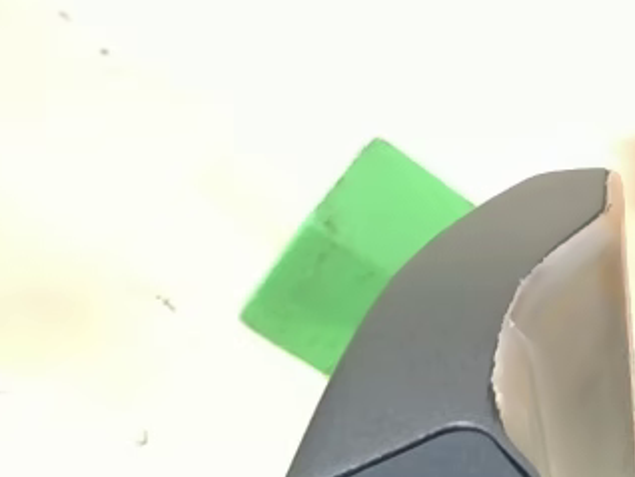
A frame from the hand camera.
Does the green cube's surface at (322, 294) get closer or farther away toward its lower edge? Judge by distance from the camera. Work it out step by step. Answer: Normal (right, down, forward): [-0.43, 0.54, -0.73]
Result: farther away
